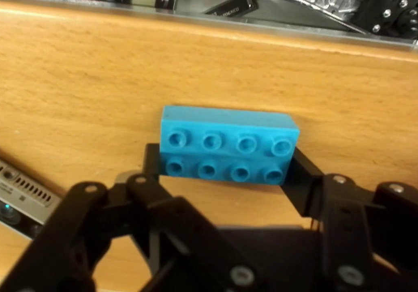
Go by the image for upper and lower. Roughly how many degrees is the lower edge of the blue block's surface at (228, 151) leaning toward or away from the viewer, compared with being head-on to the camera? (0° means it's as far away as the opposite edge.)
22 deg away
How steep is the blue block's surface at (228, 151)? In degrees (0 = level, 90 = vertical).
7 deg
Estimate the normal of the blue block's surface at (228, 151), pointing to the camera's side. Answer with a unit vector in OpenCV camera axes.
(0.06, 0.35, -0.93)
